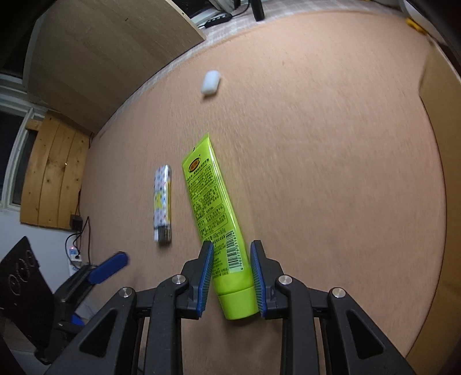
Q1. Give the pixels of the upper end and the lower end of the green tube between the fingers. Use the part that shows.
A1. (x=191, y=138) and (x=249, y=316)

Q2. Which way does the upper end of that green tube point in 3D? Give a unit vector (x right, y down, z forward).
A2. [-0.31, -0.78, 0.53]

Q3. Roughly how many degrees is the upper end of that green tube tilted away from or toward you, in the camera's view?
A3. Away from me by 29 degrees

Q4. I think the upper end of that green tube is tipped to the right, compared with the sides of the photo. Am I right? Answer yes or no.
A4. No

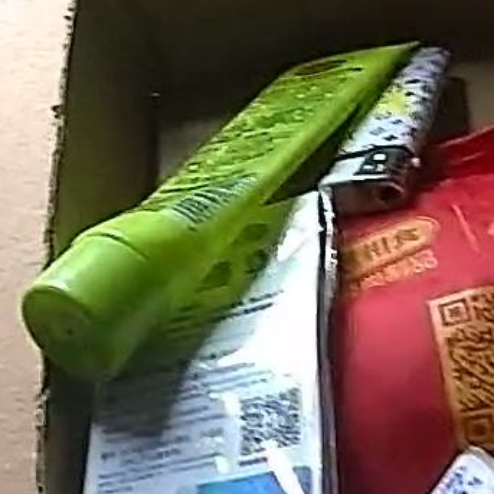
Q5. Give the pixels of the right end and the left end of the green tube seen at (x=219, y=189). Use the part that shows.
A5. (x=395, y=27) and (x=45, y=355)

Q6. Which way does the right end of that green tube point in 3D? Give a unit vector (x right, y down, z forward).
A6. [0.51, -0.54, 0.67]

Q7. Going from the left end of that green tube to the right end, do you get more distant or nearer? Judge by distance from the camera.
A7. More distant

